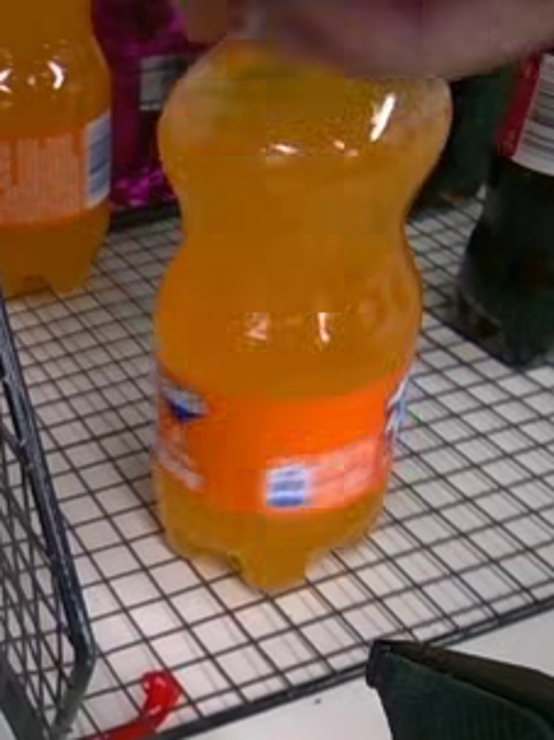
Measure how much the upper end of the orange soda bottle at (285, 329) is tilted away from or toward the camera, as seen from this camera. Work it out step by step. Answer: Ends: upper (309, 33); lower (263, 588)
Axis, lower to upper (right, down, forward): (0.04, -0.91, -0.42)
Result: 24 deg toward
